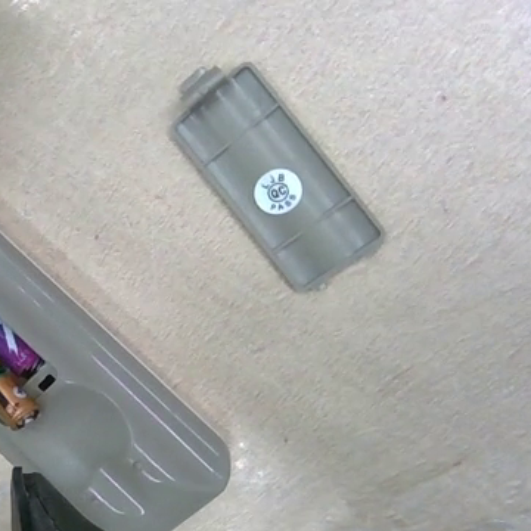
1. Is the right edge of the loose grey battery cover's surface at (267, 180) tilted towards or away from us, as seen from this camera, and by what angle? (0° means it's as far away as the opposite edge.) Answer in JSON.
{"direction": "away", "degrees": 6}
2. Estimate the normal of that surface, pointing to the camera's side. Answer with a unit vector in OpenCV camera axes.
(0.09, 0.17, -0.98)
